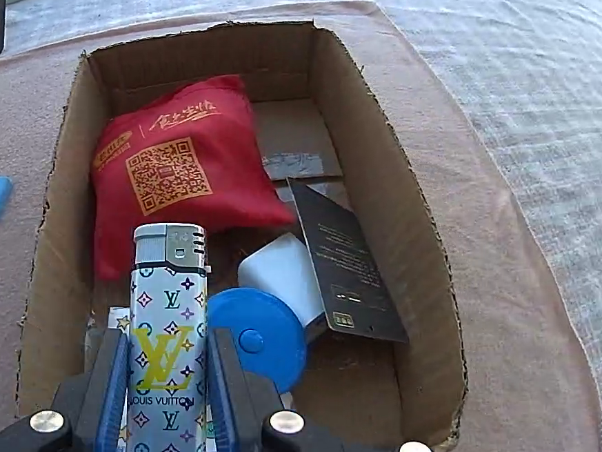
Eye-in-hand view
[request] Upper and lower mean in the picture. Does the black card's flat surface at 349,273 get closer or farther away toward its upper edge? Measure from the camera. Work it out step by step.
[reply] Normal (right, down, forward): x=0.56, y=-0.67, z=-0.49
Result: Farther away.
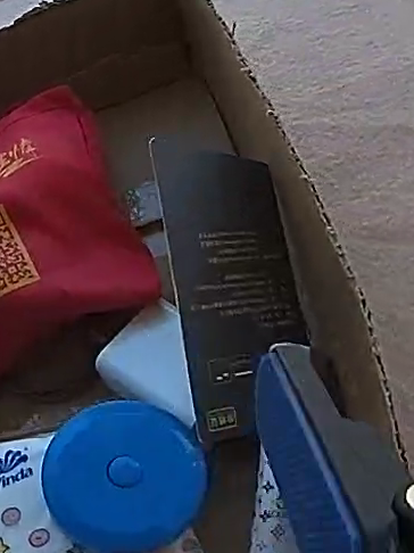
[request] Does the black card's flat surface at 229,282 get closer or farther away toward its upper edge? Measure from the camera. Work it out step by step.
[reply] Normal (right, down, forward): x=0.53, y=-0.24, z=-0.81
Result: Farther away.
